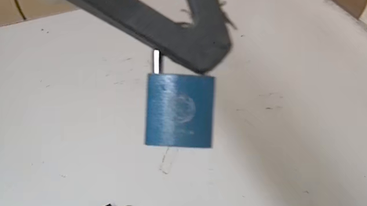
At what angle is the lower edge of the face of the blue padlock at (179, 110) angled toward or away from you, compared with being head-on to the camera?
0 degrees.
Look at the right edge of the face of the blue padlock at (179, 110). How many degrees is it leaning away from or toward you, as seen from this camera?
Away by 1 degree.
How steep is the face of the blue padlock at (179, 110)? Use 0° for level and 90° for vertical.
46 degrees.
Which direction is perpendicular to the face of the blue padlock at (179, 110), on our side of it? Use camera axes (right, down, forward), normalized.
x=0.04, y=-0.02, z=-1.00
